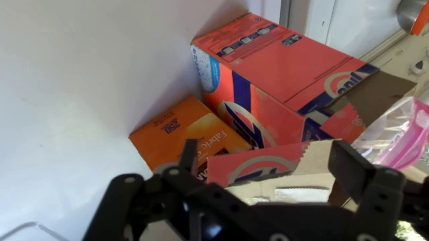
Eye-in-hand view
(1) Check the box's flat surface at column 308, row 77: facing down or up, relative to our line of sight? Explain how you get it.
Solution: Normal (right, down, forward): x=-0.13, y=-0.68, z=-0.72
Result: Up
